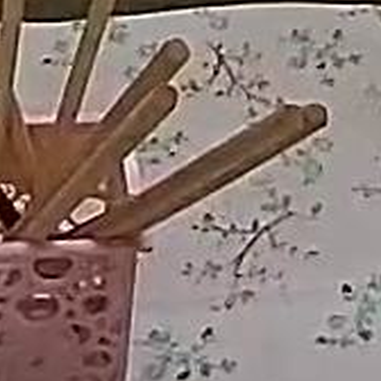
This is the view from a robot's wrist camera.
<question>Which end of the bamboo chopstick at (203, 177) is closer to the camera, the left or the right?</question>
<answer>the right end</answer>
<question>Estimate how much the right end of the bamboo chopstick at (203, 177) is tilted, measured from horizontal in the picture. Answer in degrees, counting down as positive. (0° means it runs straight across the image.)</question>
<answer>-30</answer>
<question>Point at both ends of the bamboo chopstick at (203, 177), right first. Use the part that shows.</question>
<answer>(322, 106) and (82, 246)</answer>
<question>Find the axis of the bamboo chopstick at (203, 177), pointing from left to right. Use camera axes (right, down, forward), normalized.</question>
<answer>x=0.56, y=-0.32, z=-0.76</answer>
